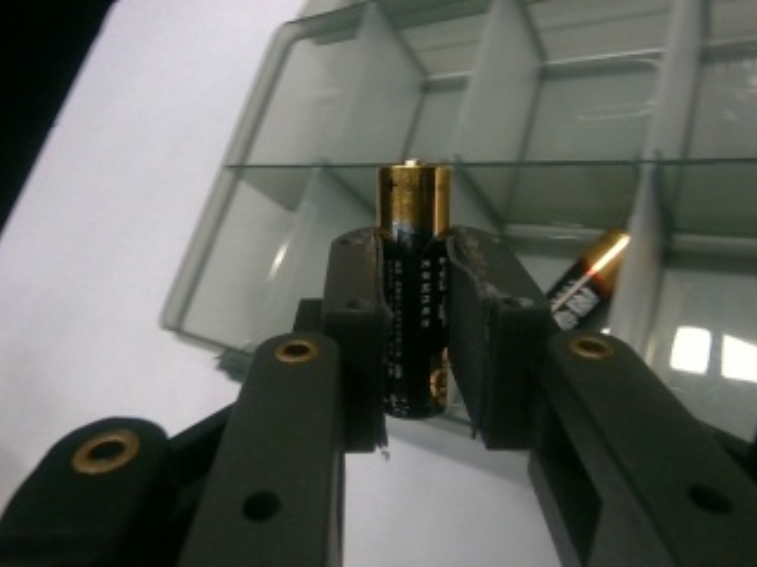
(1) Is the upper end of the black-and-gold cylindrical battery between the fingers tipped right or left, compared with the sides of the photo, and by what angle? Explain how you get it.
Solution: Ends: upper <413, 161>; lower <422, 417>
Result: Left by 2°.
